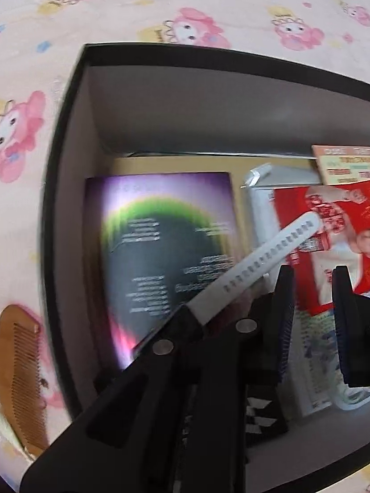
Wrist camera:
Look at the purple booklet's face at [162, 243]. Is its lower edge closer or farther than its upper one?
Closer.

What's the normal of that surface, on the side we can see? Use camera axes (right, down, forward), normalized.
[0.06, -0.20, -0.98]

